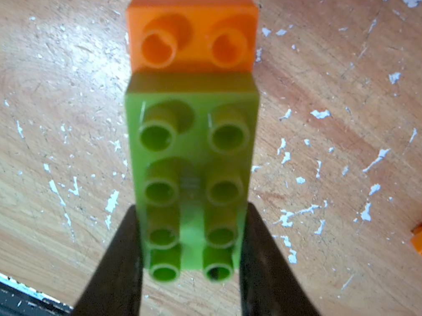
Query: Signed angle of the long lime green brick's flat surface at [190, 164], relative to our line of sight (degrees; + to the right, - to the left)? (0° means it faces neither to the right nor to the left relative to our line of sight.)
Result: 0
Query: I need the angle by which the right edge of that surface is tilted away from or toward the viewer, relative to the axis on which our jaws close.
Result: 1° away from the viewer.
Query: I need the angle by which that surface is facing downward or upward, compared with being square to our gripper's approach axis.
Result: 4° upward.
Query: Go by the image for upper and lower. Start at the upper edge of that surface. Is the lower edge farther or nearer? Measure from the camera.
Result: Farther.
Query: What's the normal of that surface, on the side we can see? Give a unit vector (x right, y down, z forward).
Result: x=0.06, y=0.65, z=-0.76
